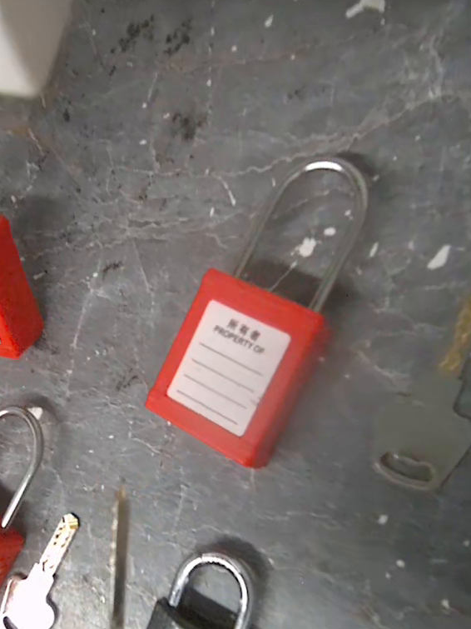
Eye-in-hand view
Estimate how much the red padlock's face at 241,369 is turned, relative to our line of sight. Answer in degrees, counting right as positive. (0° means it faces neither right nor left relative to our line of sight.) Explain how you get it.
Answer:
Normal (right, down, forward): x=-0.28, y=-0.26, z=-0.92
Result: -15
